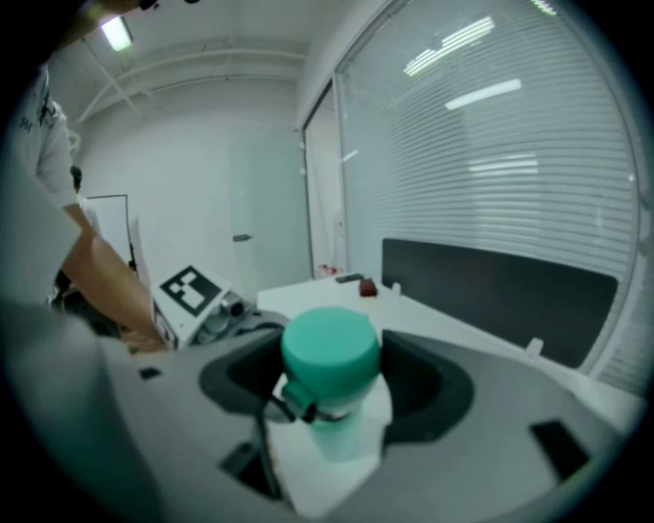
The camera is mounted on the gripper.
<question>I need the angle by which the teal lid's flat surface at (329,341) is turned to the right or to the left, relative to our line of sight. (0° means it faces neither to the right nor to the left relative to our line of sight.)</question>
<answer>left by 1 degree</answer>
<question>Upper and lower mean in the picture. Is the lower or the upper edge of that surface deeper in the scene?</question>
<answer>upper</answer>
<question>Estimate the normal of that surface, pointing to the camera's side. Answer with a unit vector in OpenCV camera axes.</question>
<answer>x=-0.02, y=-0.87, z=-0.49</answer>
